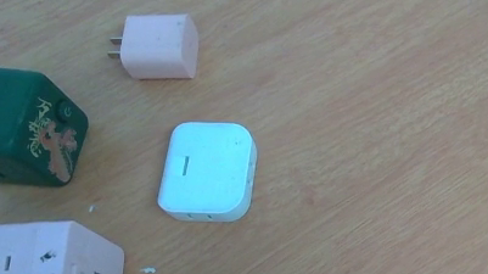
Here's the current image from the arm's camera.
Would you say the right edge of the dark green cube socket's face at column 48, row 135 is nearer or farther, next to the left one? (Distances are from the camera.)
farther

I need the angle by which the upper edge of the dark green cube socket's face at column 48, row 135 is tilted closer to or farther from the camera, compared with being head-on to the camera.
closer by 3°

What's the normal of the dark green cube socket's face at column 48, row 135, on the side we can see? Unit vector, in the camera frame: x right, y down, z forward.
x=0.95, y=0.06, z=-0.31

